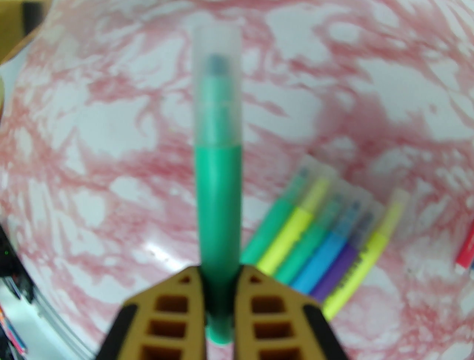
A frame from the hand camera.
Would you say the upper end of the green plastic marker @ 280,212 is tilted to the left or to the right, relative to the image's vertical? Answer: to the right
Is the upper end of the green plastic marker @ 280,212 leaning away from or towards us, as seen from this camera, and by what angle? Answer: 2 degrees towards us
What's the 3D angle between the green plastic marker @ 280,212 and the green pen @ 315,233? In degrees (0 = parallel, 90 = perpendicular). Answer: 2 degrees
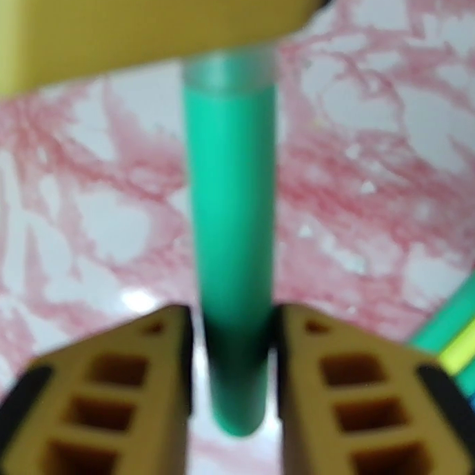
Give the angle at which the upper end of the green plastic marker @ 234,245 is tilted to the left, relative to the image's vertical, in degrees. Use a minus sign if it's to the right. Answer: 1
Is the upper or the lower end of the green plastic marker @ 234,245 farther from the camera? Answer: the lower end
